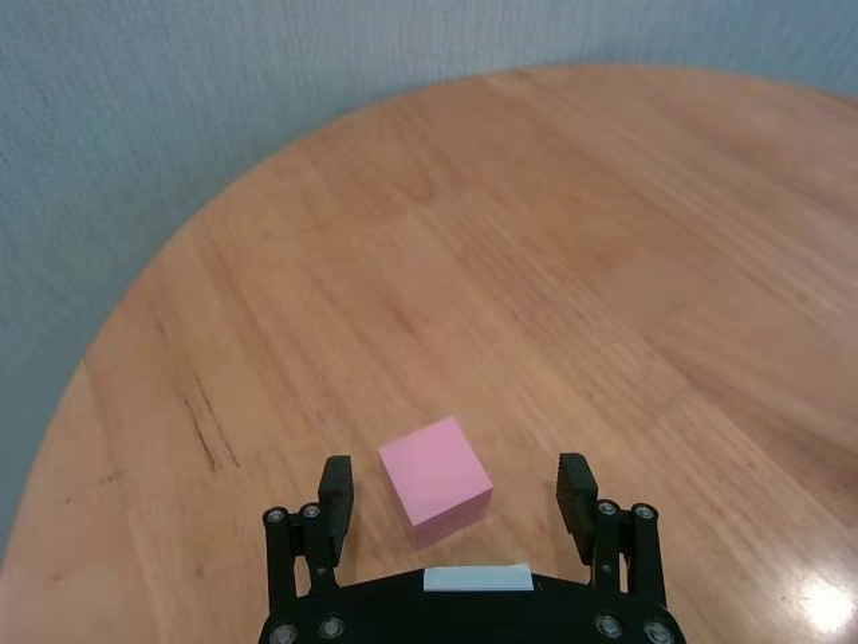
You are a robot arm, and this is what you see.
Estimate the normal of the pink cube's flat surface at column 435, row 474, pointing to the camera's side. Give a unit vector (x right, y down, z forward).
[0.00, -0.60, -0.80]

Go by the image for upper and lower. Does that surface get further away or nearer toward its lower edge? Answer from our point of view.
Nearer.

